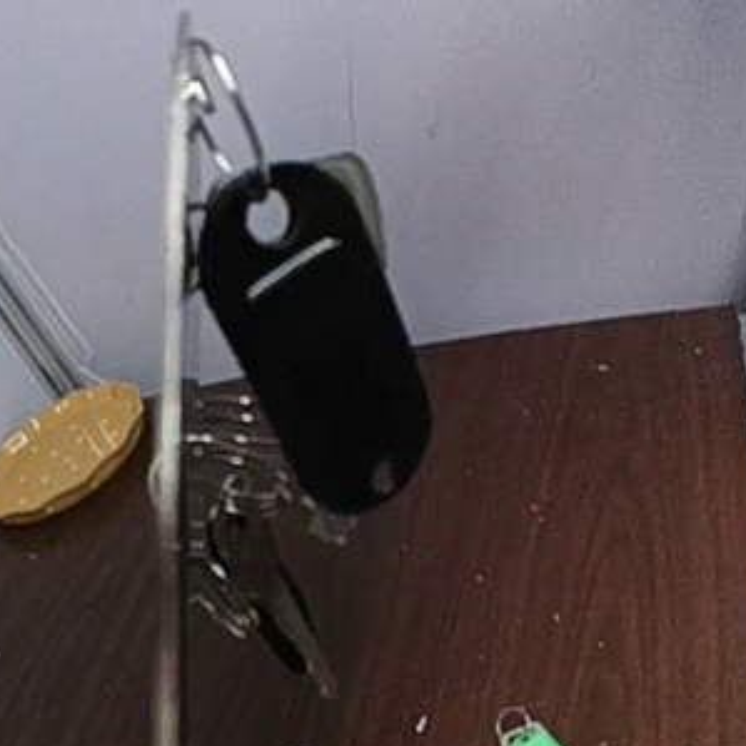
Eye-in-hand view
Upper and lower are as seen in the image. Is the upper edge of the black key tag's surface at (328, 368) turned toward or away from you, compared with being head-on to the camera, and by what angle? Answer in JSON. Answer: {"direction": "toward", "degrees": 24}
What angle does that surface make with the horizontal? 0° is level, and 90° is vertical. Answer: 87°
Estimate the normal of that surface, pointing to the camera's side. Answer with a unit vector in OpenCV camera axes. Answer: [0.15, 0.42, -0.90]
